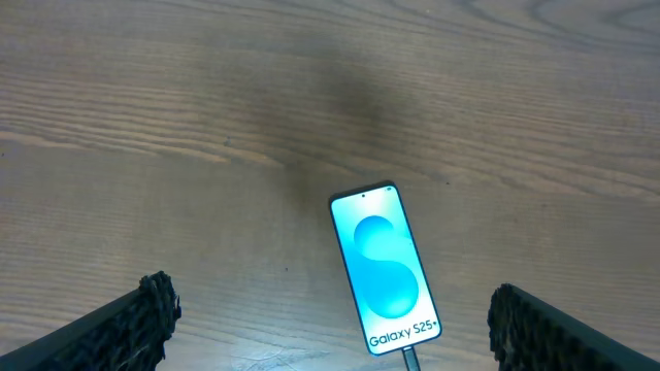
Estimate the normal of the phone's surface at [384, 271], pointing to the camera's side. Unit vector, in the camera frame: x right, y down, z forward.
[0.01, -0.24, -0.97]
